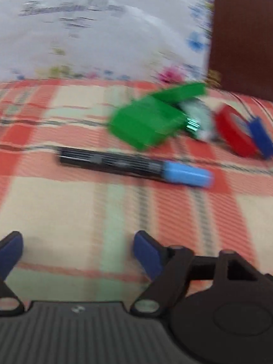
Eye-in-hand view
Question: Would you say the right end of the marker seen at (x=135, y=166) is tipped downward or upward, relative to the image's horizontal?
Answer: Down.

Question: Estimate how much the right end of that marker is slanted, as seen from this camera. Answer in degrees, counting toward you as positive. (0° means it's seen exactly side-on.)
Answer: 1

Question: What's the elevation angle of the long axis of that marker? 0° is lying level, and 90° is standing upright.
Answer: 3 degrees.

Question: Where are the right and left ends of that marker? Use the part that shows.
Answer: (x=212, y=179) and (x=58, y=154)

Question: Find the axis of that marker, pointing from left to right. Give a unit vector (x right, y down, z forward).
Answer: [0.99, 0.16, -0.01]

